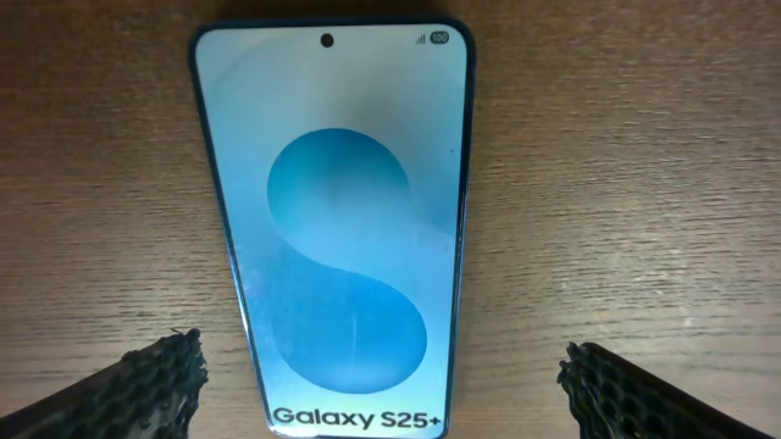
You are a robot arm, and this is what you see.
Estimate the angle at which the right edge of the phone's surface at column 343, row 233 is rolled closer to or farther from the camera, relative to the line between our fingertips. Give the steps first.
Normal (right, down, forward): (-0.05, 0.43, -0.90)
Line between the fingertips: (1.00, 0.01, 0.00)
Result: 3 degrees closer
